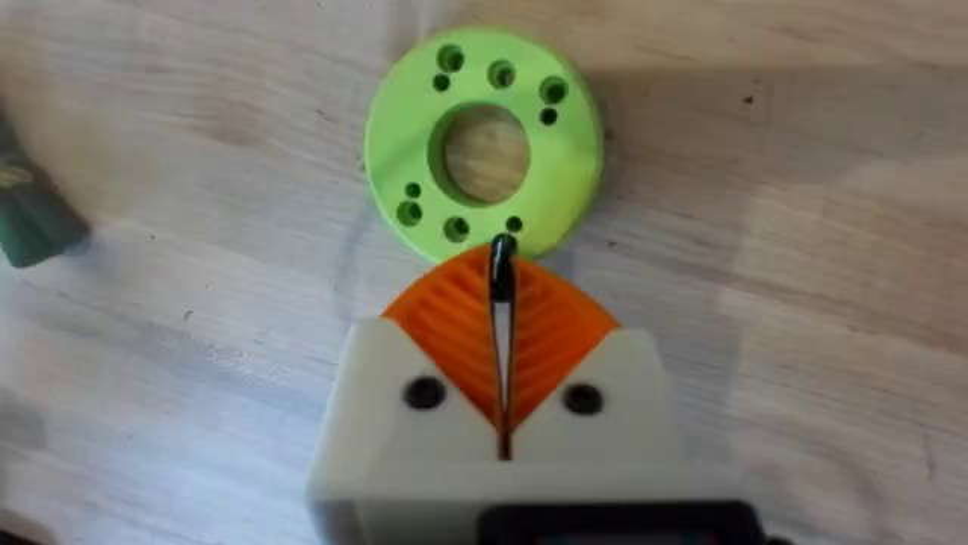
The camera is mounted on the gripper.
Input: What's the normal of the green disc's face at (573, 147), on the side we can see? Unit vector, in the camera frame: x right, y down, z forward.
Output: [-0.19, 0.19, -0.96]
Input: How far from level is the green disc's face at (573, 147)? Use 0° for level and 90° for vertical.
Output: 1 degree
